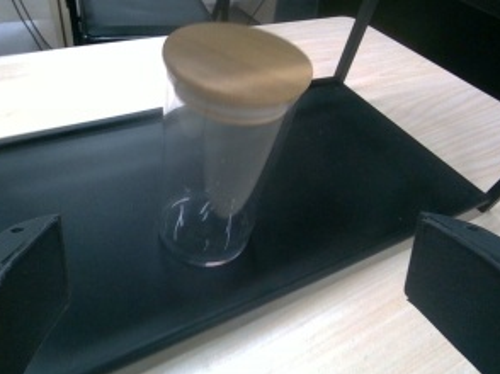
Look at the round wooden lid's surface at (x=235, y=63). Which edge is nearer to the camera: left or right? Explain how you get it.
Normal (right, down, forward): [0.21, -0.68, -0.70]
Result: Left

